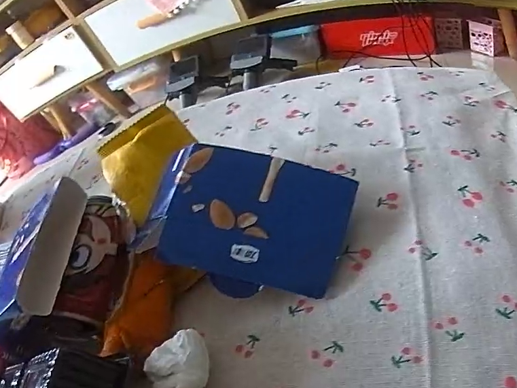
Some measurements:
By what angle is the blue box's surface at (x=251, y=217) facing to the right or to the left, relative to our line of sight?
Left by 2 deg
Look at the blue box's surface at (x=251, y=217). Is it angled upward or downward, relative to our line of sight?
Up
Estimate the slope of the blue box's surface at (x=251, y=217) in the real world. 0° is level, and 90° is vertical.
27 deg
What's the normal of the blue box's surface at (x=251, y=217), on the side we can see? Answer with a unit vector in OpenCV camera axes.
x=-0.02, y=-0.47, z=-0.88
